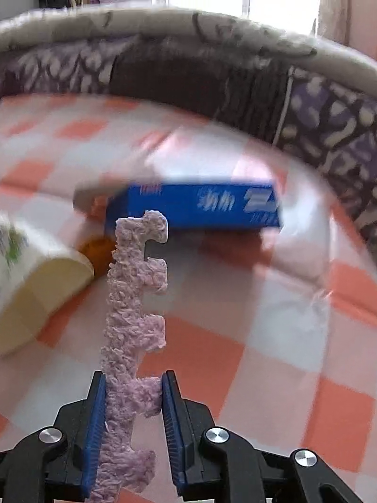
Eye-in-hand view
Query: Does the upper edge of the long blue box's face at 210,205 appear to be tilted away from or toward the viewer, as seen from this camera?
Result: Away from the viewer
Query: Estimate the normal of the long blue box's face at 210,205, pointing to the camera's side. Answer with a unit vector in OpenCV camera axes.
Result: x=0.04, y=-0.42, z=-0.91
